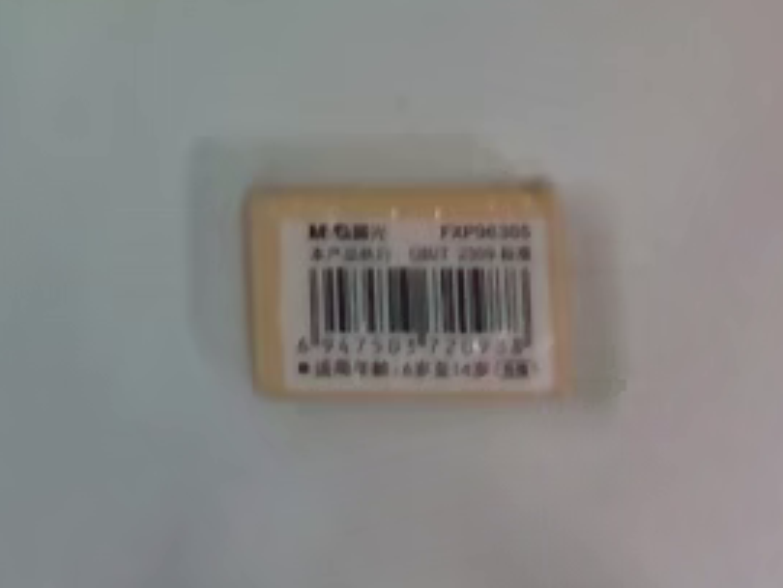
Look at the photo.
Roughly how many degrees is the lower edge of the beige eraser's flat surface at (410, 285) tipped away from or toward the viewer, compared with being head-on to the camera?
away by 4 degrees
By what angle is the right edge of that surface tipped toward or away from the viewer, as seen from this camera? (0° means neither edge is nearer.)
away by 10 degrees
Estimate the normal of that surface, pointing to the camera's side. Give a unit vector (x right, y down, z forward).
(0.16, 0.07, -0.99)
